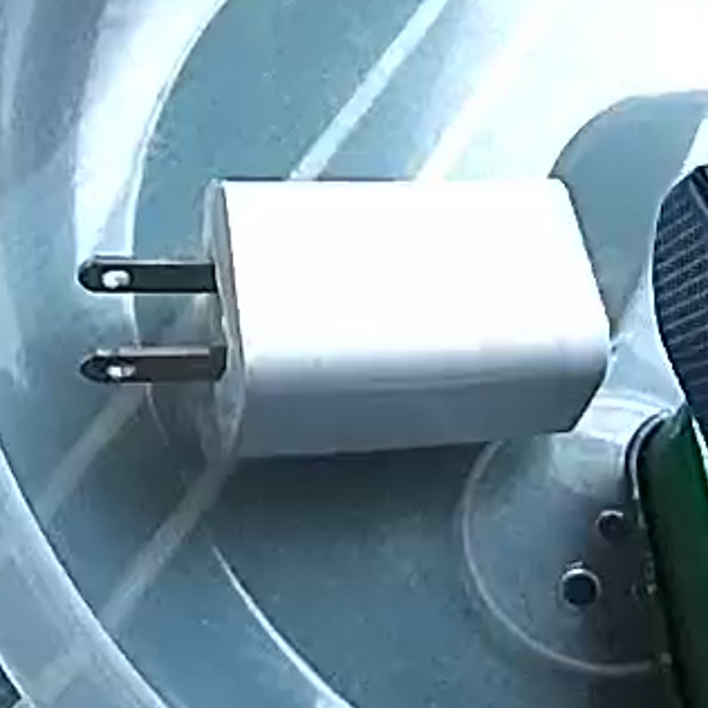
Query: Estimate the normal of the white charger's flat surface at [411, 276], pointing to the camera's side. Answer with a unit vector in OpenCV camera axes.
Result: x=0.21, y=-0.45, z=-0.87
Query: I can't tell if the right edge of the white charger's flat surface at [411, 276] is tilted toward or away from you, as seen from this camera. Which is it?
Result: away
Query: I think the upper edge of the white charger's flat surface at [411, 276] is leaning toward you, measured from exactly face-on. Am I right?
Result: nope
